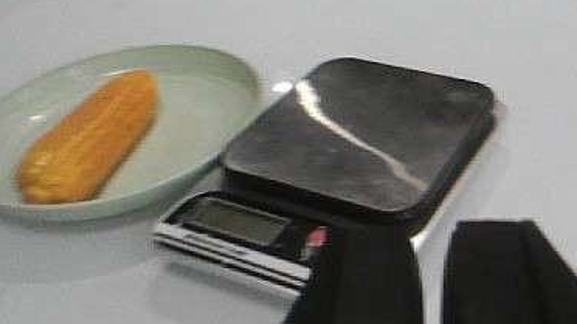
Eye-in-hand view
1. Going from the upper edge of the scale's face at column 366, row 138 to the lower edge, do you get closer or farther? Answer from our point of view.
closer
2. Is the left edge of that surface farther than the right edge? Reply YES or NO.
YES
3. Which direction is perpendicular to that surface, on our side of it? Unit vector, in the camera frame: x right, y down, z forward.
(-0.15, -0.79, -0.59)
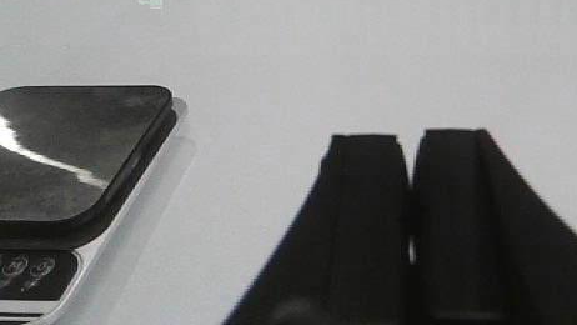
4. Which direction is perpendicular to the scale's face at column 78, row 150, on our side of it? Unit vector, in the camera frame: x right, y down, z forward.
(-0.11, -0.80, -0.60)
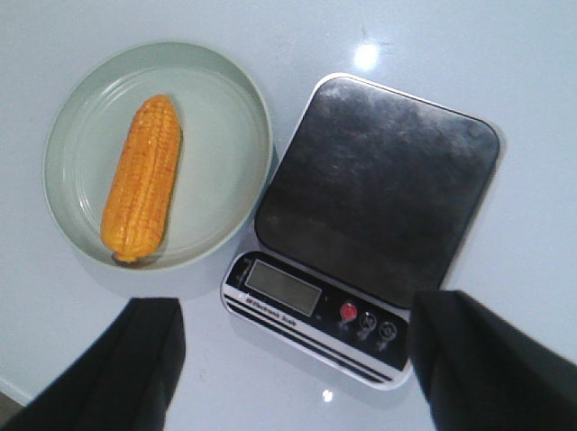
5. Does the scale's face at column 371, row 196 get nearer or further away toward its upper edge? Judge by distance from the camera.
further away
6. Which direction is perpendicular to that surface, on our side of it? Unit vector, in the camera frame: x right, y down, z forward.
(-0.17, -0.17, -0.97)
